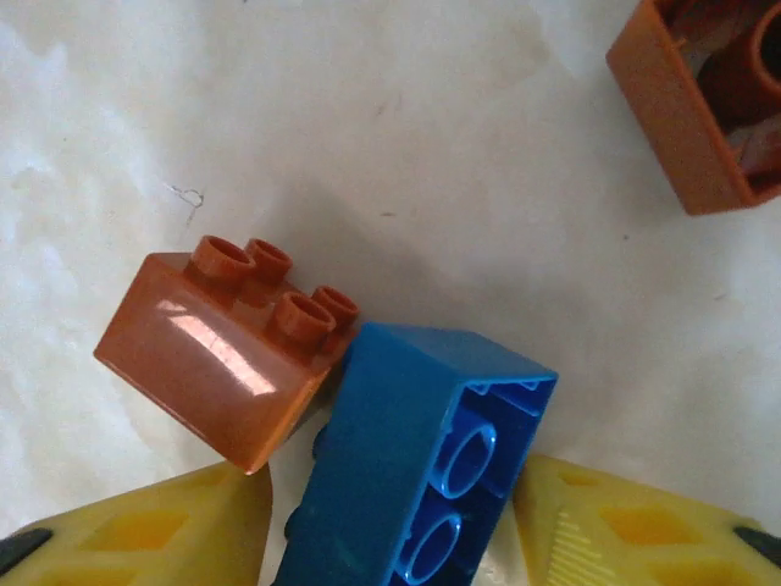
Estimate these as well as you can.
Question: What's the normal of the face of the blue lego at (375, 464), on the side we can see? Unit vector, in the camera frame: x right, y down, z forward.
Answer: x=-0.53, y=-0.15, z=-0.84

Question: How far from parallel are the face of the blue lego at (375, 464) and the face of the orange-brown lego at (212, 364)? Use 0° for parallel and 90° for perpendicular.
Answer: 24 deg

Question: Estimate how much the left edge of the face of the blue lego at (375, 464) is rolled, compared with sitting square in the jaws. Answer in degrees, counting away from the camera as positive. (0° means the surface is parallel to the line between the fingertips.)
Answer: 32

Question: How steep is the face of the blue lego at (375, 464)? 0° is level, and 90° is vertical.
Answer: 26 deg

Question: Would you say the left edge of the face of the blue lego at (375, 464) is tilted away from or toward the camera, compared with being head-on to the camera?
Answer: away

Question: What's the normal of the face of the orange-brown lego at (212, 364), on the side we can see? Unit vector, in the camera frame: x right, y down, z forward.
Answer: x=-0.18, y=0.04, z=-0.98

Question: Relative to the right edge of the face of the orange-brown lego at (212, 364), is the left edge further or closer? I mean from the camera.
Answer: further

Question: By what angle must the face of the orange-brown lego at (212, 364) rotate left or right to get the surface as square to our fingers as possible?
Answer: turn it 11 deg right

